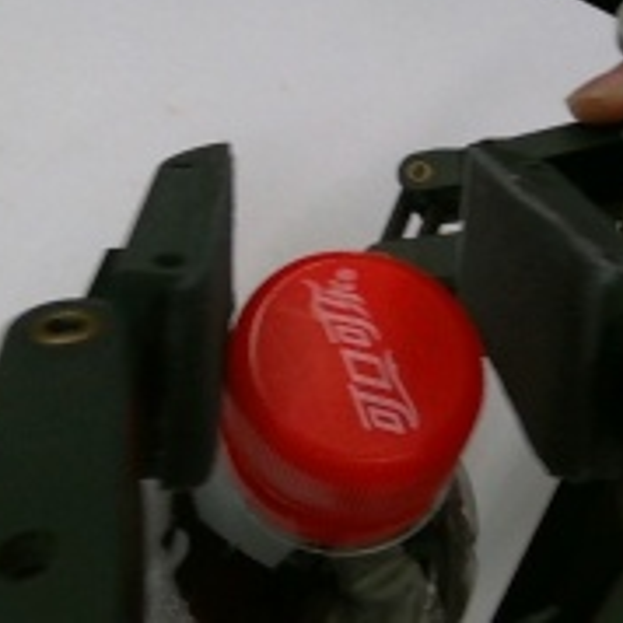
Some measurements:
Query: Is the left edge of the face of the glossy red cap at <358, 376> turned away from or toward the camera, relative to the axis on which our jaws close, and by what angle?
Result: Toward the camera by 6 deg.
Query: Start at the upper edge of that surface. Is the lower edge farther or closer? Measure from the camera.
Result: Closer.
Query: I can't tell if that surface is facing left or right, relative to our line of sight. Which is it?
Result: Right.
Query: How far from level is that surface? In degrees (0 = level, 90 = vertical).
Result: 8 deg.
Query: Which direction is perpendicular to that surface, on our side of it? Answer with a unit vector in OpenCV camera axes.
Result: x=0.12, y=-0.58, z=-0.81
